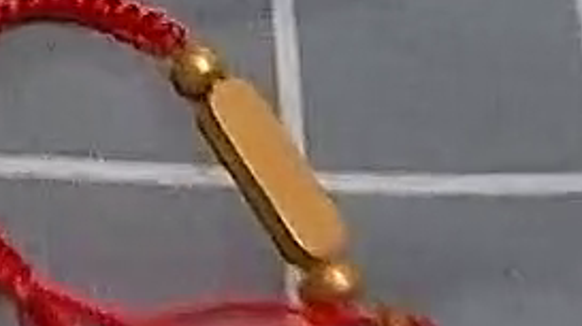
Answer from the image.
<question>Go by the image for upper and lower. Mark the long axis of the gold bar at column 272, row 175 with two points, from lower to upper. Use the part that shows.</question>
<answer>column 333, row 267 and column 211, row 84</answer>
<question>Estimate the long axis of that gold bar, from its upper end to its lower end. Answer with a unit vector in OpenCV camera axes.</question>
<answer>[0.55, 0.82, -0.15]</answer>
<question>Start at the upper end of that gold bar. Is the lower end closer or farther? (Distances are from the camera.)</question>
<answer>Closer</answer>
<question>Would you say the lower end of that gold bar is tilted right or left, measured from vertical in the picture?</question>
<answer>Right</answer>
